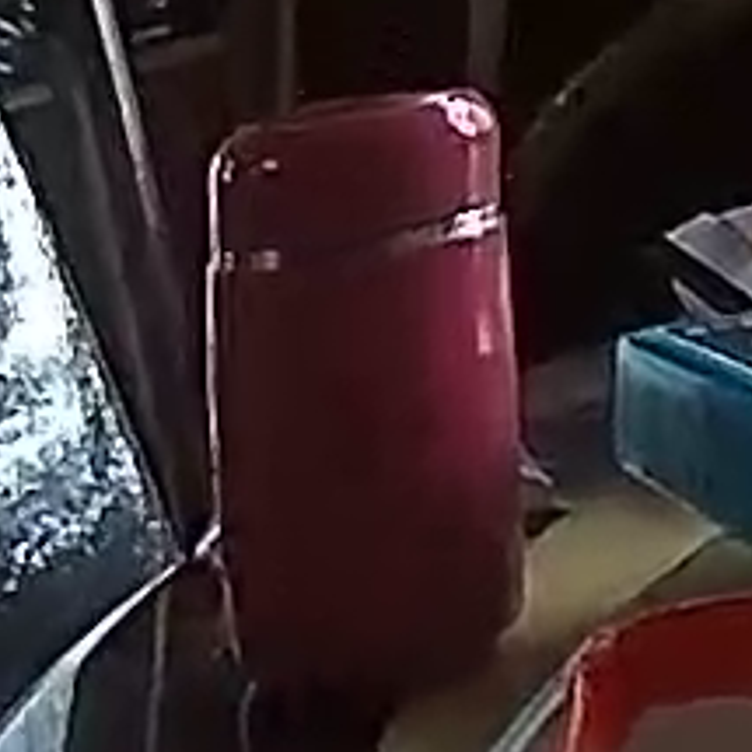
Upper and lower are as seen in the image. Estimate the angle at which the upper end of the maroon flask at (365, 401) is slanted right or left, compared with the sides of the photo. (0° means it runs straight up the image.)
2° left
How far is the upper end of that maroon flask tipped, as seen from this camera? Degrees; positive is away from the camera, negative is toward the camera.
-8
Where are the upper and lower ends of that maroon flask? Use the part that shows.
(364, 93) and (381, 711)
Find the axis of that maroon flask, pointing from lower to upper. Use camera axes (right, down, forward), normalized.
(-0.09, -0.99, -0.13)
